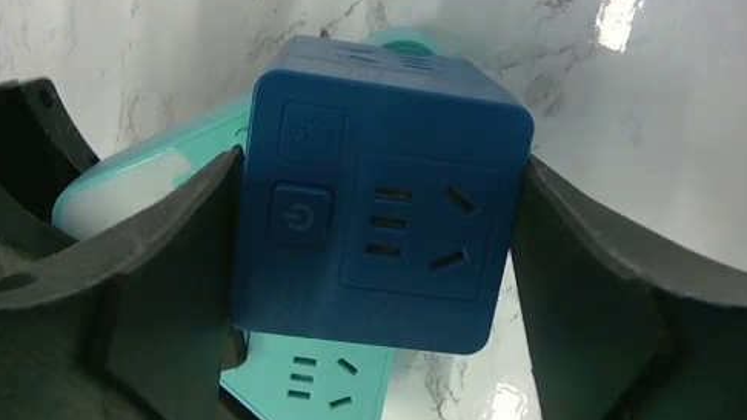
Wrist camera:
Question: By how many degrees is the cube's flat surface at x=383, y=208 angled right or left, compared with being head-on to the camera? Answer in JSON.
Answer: {"direction": "right", "degrees": 4}

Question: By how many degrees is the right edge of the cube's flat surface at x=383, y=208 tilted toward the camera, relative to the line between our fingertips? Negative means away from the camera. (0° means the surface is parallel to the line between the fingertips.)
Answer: -4

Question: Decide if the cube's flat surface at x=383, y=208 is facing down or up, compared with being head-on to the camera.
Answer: down

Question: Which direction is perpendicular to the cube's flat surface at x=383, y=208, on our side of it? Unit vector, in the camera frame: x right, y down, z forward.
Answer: [0.05, 0.38, -0.92]

